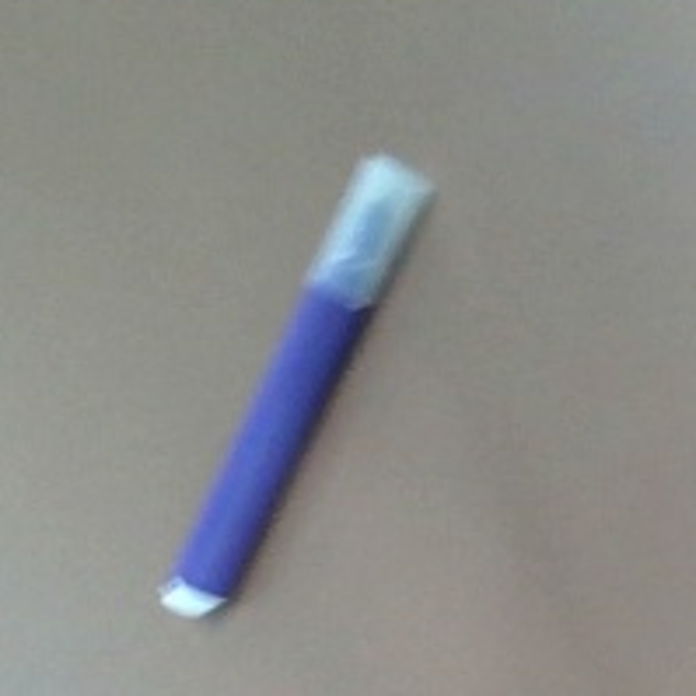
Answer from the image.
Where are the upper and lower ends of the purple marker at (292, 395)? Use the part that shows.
(402, 165) and (186, 618)
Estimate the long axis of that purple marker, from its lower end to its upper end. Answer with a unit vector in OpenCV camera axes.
[0.46, -0.88, -0.13]
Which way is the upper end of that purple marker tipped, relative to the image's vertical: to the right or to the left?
to the right
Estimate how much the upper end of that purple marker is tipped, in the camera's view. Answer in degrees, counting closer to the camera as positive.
10
